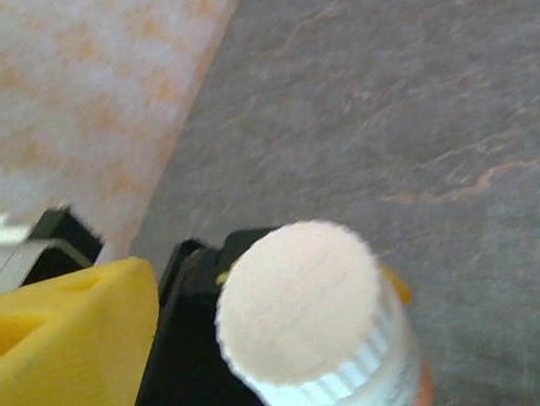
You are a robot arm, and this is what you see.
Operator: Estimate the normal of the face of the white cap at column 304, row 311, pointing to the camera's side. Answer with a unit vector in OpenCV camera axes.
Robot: x=-0.34, y=-0.54, z=-0.77
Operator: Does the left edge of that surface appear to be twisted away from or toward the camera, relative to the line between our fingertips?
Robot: away
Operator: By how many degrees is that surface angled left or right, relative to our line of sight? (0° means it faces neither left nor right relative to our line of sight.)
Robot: 18 degrees left
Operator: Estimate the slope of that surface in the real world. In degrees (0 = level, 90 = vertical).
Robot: 26 degrees
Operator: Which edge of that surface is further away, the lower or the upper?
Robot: upper
